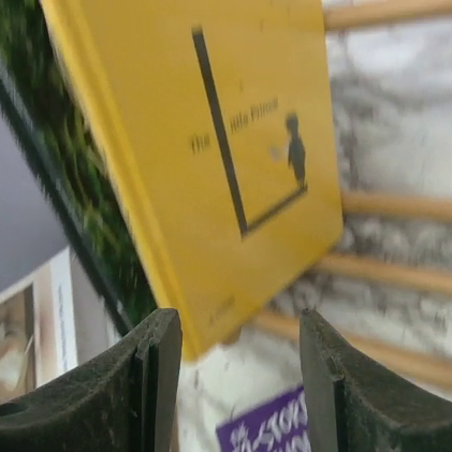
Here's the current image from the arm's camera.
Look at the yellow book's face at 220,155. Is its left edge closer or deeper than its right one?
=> Closer.
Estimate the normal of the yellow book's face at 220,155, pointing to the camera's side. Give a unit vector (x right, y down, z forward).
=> x=0.65, y=0.20, z=-0.73
